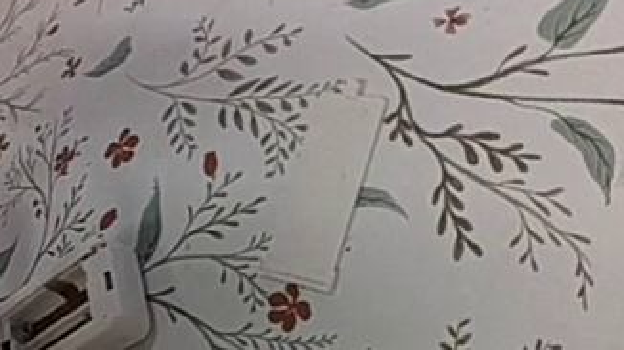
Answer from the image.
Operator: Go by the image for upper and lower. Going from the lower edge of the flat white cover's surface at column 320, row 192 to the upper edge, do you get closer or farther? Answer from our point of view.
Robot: Farther
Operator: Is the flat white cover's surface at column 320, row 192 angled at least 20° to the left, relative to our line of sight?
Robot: Yep
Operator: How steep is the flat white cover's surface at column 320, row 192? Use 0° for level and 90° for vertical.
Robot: 0°
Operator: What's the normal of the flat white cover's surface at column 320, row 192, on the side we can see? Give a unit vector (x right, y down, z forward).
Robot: [-0.48, -0.37, -0.80]
